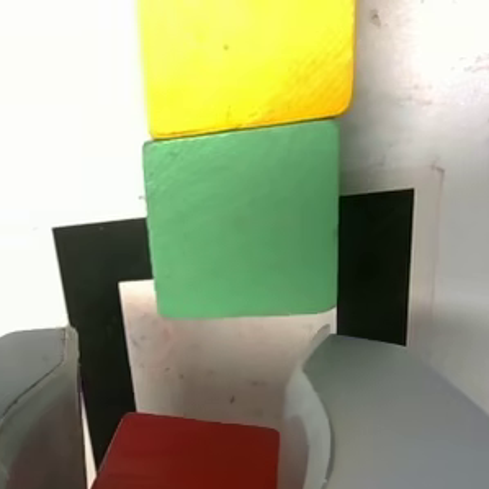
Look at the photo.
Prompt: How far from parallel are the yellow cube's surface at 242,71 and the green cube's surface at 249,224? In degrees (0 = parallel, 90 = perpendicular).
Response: 3°

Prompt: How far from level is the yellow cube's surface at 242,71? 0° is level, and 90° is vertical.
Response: 3°

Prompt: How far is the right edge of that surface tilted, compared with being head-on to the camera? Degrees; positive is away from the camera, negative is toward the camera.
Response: -1

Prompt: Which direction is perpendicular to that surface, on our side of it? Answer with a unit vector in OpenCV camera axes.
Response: [0.00, 0.26, -0.97]

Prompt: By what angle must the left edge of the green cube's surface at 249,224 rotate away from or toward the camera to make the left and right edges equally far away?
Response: turn it toward the camera by 2°

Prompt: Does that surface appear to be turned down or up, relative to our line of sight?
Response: down

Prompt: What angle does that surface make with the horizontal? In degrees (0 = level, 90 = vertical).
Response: 2°

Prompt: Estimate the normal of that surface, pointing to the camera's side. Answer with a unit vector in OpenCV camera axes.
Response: [-0.04, 0.22, -0.98]

